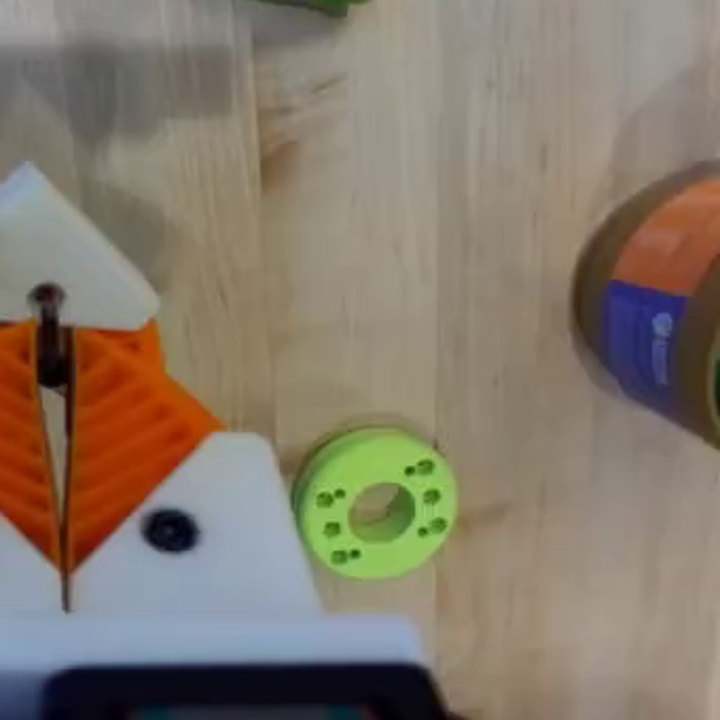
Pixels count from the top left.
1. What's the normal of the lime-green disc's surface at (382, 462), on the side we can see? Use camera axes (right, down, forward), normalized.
x=0.40, y=0.31, z=-0.86
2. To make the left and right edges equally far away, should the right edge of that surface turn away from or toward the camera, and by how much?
Turn it toward the camera by 27°
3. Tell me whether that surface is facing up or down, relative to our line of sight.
Down
